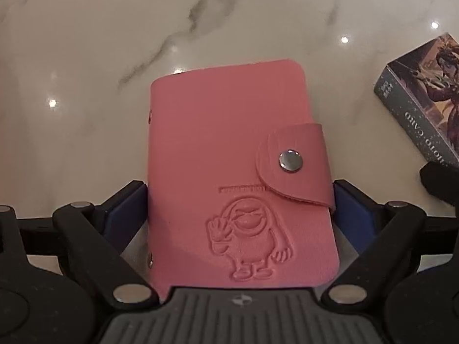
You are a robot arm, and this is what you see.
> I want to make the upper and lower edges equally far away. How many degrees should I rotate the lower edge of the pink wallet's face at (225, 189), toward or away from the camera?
Turn it away from the camera by 14 degrees
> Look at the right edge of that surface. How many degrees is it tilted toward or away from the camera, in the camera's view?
Toward by 8 degrees
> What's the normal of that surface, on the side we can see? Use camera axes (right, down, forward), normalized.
x=-0.12, y=-0.29, z=-0.95
